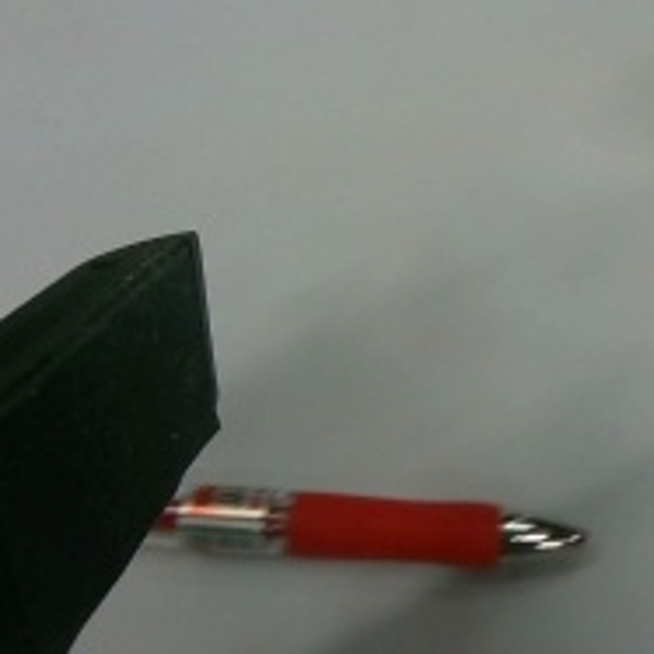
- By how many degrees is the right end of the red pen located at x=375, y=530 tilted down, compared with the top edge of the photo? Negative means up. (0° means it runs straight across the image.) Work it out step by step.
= Ends: right x=582, y=543; left x=155, y=515
Result: 4
